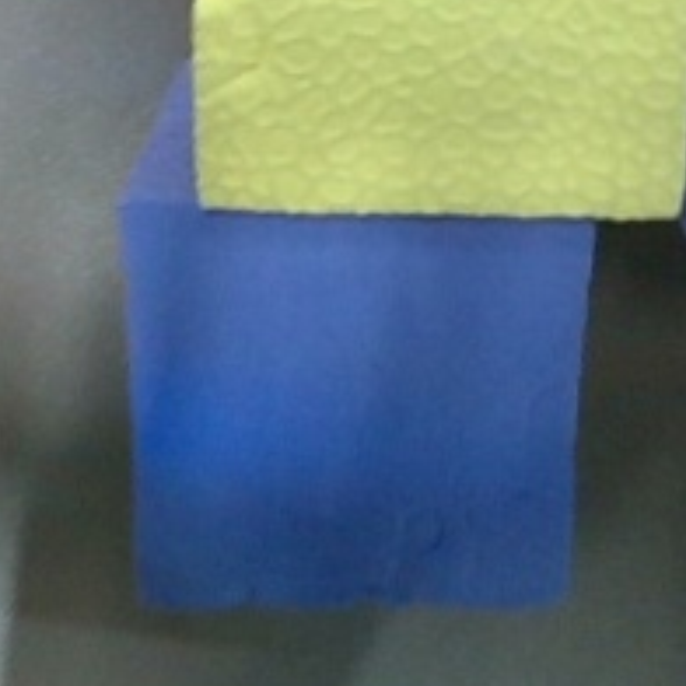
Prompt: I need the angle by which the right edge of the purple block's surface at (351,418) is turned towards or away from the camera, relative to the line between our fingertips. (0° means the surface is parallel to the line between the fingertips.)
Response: Towards by 1°.

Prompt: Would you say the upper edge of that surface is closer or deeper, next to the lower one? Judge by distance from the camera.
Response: Closer.

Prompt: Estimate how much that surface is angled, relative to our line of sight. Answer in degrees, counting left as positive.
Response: 3

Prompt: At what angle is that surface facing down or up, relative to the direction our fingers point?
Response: Down by 8°.

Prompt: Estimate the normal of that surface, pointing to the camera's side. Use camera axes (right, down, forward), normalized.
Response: x=-0.06, y=0.51, z=-0.86

